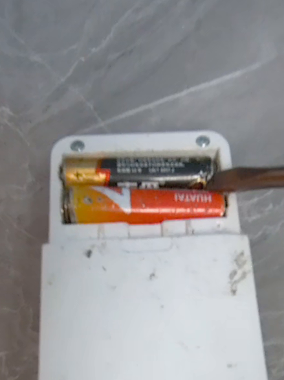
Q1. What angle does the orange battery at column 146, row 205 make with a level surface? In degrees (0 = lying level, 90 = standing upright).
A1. 16°.

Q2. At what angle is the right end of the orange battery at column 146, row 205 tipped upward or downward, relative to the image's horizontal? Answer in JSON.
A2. {"direction": "none", "degrees": 0}

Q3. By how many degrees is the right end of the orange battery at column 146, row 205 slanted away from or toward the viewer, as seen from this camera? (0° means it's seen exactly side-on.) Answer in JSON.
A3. {"direction": "toward", "degrees": 3}

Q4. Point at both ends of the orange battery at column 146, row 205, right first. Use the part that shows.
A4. column 225, row 206 and column 65, row 205

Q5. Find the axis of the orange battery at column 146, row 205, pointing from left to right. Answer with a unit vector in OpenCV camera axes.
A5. x=1.00, y=0.00, z=-0.06

